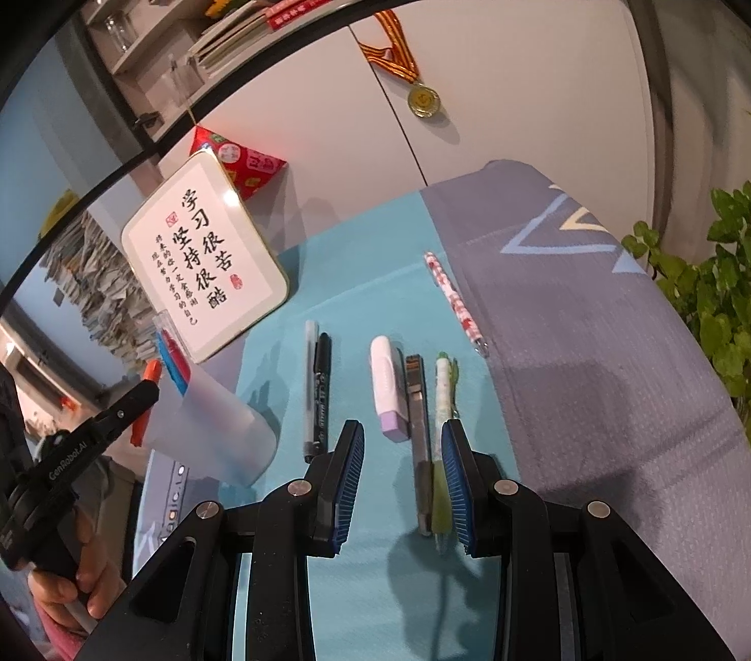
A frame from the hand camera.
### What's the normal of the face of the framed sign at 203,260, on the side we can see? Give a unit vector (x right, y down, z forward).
x=0.05, y=0.28, z=-0.96

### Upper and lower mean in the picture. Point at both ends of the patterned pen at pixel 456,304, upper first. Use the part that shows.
426,252 and 485,356

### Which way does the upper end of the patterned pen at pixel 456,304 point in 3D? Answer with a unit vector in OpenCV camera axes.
x=-0.18, y=-0.68, z=0.71

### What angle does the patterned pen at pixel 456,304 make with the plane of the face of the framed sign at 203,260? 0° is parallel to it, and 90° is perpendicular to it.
62 deg

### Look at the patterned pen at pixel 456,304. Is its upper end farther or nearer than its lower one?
farther

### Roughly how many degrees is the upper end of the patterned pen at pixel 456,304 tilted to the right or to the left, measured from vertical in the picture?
to the left by 30 deg

